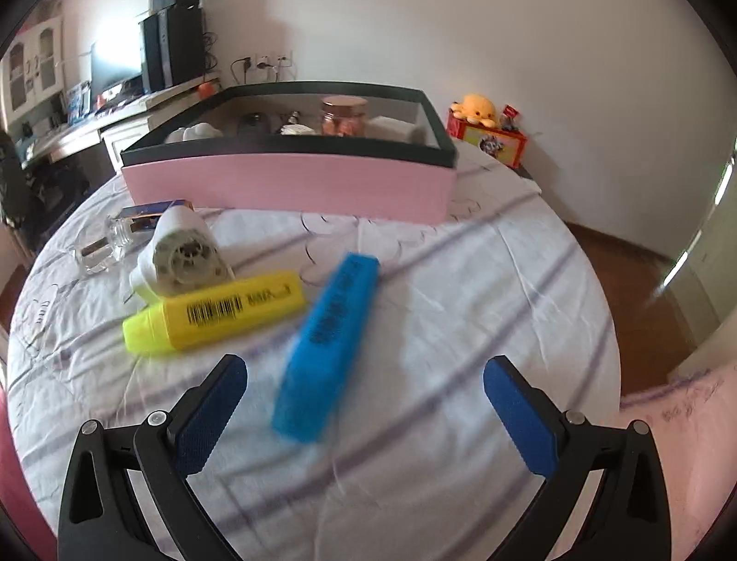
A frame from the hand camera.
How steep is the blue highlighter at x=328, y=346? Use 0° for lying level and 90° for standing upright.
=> 1°
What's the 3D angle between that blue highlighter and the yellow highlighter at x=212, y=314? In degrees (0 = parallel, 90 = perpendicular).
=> 47°
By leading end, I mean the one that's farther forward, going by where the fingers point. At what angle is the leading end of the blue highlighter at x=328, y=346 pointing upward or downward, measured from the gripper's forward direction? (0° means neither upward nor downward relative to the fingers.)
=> 30° upward
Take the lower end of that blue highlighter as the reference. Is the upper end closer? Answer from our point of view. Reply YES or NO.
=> NO
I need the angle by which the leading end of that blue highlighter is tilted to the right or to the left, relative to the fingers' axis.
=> 18° to the right
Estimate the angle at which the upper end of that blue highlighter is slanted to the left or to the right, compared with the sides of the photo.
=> 23° to the right
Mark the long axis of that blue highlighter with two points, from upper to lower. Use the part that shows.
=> x=366, y=254 and x=290, y=437
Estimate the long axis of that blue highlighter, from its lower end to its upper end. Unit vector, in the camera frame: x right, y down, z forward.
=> x=0.26, y=-0.68, z=0.68
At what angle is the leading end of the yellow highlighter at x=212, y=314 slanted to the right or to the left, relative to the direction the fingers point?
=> 64° to the right
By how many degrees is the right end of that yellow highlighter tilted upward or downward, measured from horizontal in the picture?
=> 18° upward
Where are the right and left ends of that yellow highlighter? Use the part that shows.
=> x=301, y=286 and x=125, y=343
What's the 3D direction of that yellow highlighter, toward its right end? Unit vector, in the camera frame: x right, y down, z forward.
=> x=0.88, y=-0.29, z=0.38
